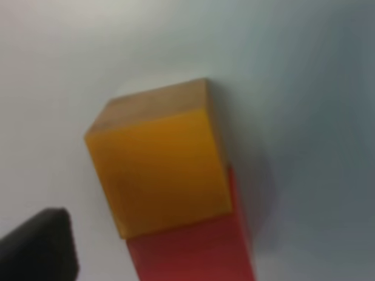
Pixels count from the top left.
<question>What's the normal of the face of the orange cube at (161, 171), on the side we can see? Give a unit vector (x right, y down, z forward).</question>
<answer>(0.00, 0.34, -0.94)</answer>
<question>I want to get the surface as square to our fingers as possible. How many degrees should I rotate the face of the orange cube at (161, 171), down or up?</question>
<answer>Turn it down by 7°</answer>
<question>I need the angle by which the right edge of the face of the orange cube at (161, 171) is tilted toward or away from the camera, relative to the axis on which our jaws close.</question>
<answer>Away by 4°</answer>
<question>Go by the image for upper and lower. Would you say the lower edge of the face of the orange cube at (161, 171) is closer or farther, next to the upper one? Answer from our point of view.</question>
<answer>Farther</answer>
